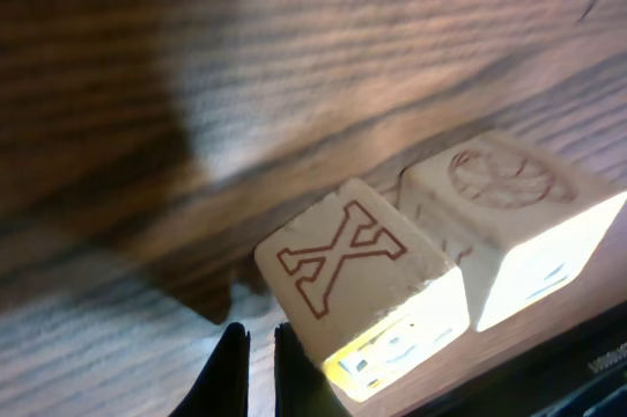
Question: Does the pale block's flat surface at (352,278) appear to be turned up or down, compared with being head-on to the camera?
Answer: Up.

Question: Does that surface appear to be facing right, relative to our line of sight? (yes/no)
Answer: No.

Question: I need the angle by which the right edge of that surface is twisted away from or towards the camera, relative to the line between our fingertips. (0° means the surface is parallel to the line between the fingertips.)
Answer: 23 degrees towards.

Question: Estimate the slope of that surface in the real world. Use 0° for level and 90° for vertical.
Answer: 83 degrees.

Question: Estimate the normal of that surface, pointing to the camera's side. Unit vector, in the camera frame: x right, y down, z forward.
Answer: x=-0.27, y=-0.52, z=-0.81

